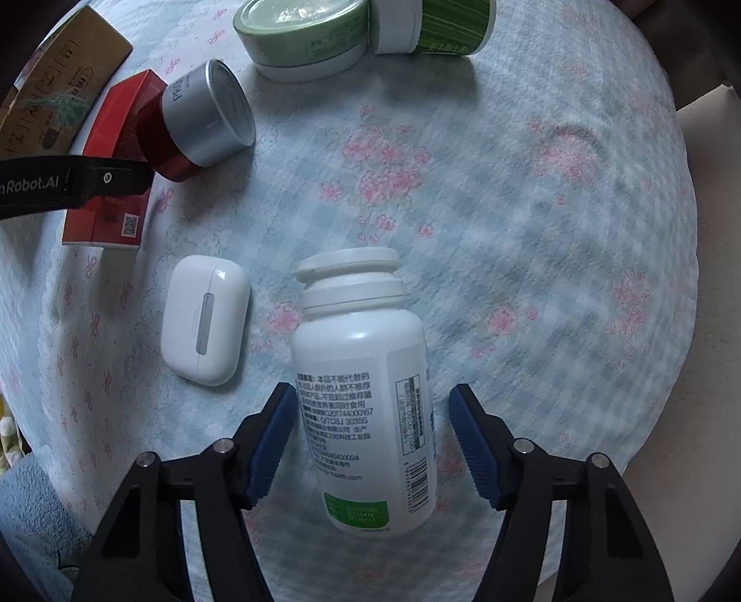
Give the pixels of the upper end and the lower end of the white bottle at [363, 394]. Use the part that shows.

[346, 248] and [382, 538]

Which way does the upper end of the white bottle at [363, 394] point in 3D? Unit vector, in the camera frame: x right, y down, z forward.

x=-0.11, y=-0.99, z=0.07

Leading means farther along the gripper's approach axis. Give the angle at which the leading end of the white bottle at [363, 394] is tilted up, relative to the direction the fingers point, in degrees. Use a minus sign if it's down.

74

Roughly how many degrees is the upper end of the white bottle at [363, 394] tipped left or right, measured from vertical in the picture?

left by 7°

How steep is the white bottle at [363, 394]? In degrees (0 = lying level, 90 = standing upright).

6°

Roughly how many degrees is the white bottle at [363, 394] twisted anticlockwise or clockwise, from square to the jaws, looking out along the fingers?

anticlockwise by 7°

